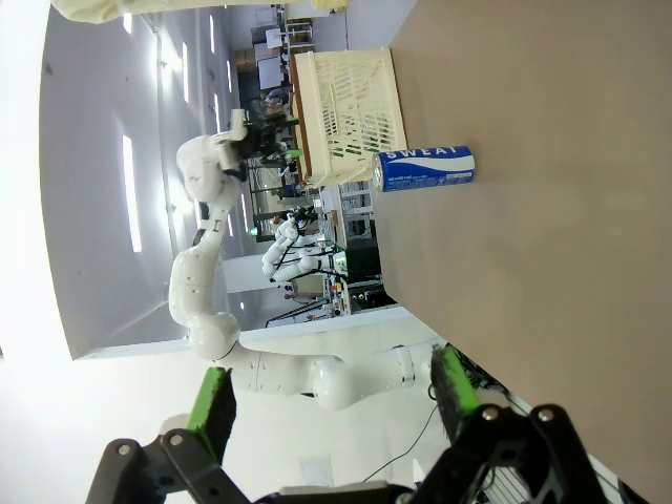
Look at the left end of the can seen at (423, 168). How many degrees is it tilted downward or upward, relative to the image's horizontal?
Down by 5°
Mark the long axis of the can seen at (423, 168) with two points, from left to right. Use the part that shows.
(373, 173) and (474, 164)
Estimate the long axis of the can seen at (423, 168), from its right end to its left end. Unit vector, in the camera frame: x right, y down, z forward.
(-0.99, 0.13, -0.07)
